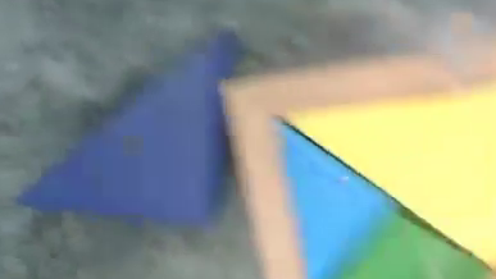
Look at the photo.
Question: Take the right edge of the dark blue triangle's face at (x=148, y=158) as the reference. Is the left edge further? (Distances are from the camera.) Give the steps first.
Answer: Normal (right, down, forward): (-0.18, 0.15, -0.97)
Result: yes

